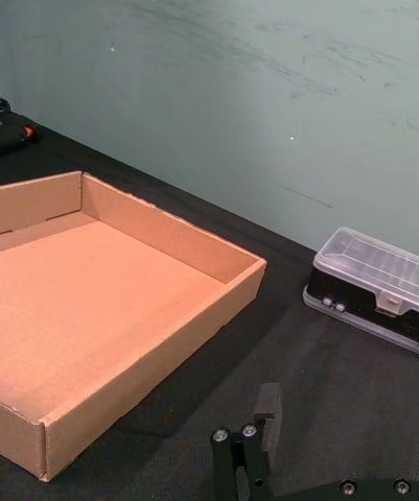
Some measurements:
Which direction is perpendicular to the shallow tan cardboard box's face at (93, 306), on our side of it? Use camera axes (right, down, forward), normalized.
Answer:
[0.17, -0.85, -0.51]
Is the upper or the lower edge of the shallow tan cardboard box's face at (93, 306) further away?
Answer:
the upper edge
